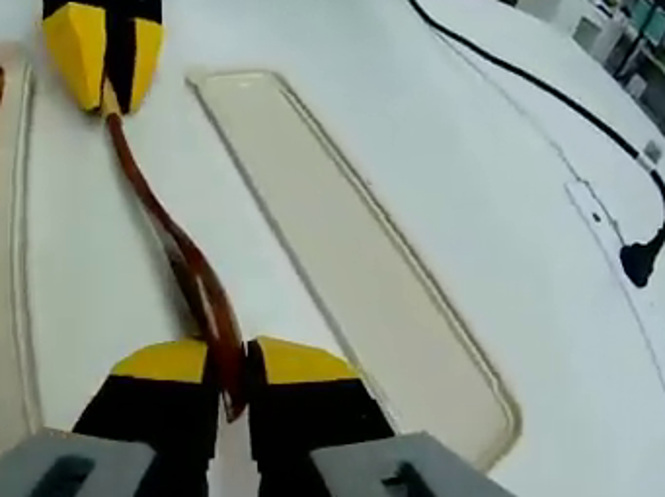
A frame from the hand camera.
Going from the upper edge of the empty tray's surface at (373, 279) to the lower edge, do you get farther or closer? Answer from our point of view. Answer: Closer.
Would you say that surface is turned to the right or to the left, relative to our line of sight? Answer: Right.
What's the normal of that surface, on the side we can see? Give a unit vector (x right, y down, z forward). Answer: (0.37, -0.53, -0.76)
